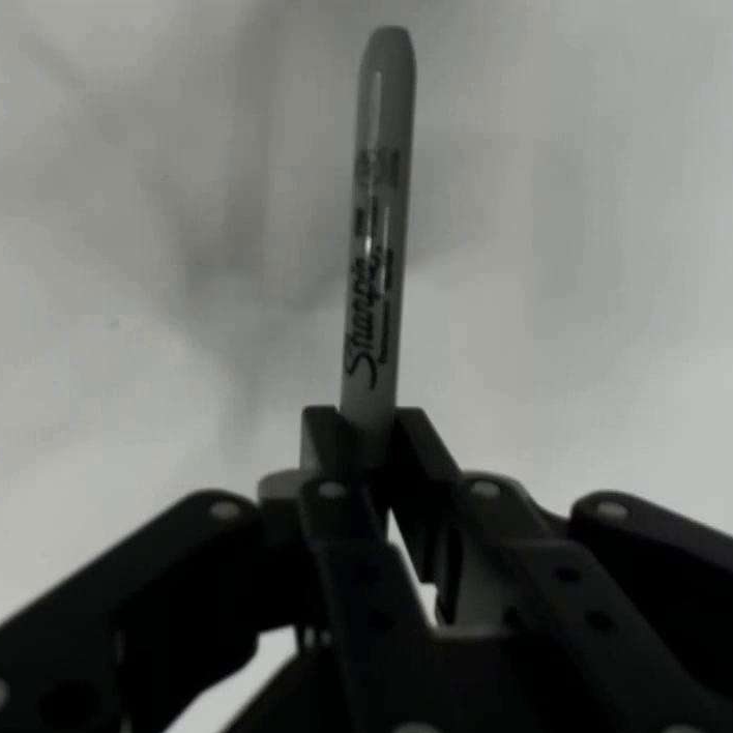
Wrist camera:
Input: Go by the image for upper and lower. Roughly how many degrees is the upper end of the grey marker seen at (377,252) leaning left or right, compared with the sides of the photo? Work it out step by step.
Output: Ends: upper (393,26); lower (363,458)
Result: 4° right
